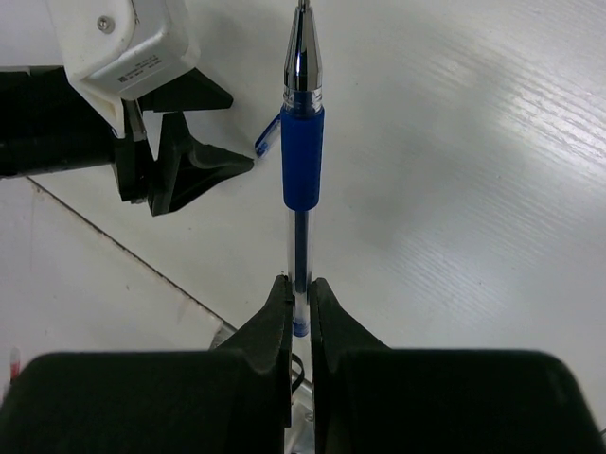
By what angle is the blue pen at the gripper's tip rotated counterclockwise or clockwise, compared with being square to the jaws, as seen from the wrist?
Clockwise by 2°.

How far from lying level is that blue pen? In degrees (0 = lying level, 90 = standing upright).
25°.

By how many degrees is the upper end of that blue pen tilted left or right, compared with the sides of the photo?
Right by 1°.

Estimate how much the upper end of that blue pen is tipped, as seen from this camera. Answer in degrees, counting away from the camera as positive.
-49

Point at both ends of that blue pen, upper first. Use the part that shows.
[305, 0] and [299, 336]

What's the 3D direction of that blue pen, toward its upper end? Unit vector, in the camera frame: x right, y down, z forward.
(0.02, -0.68, -0.74)

